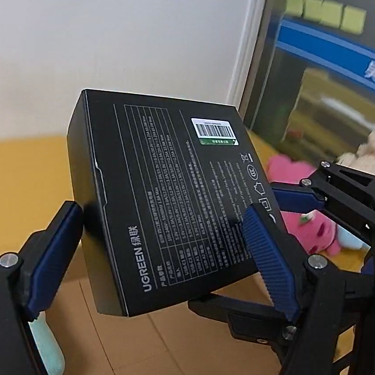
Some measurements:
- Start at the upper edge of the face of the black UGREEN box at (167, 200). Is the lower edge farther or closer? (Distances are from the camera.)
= Closer
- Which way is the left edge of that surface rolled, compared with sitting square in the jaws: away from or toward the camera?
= Toward
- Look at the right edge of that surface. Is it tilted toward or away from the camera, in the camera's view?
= Away
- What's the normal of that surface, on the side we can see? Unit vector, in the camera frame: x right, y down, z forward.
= [0.49, -0.30, -0.82]
